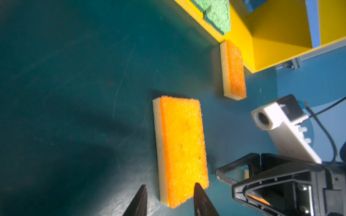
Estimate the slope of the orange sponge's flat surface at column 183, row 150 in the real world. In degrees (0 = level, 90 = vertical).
1°
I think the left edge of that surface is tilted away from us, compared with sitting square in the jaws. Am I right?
no
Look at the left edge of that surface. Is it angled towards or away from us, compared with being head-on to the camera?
towards us
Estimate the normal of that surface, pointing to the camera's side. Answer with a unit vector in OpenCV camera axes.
[0.62, -0.18, -0.76]
